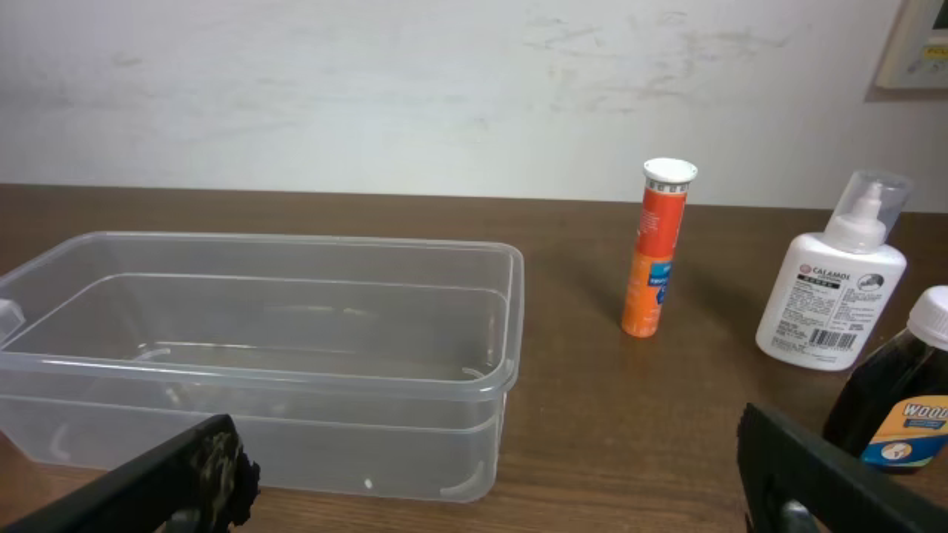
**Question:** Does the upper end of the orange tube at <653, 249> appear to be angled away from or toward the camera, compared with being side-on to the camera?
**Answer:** toward

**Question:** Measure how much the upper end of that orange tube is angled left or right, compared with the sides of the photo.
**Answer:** right by 11 degrees

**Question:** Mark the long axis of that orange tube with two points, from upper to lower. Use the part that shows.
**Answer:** <670, 159> and <637, 336>

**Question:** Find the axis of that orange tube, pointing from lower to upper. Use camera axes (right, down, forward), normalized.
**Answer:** x=-0.04, y=-0.84, z=-0.55

